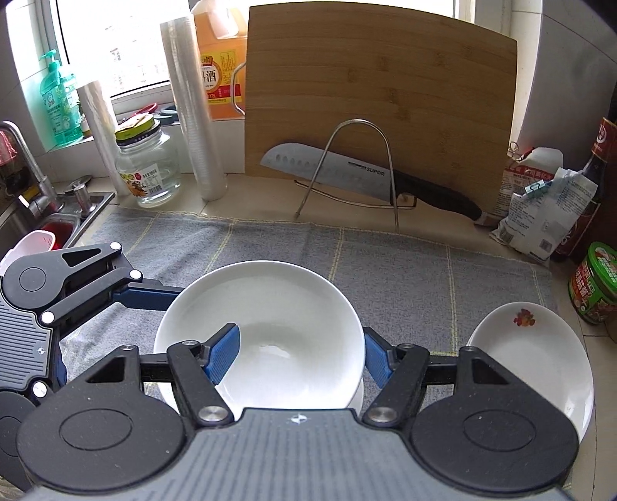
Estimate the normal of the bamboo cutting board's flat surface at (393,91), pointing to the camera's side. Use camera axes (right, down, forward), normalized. (-0.21, 0.45, -0.87)
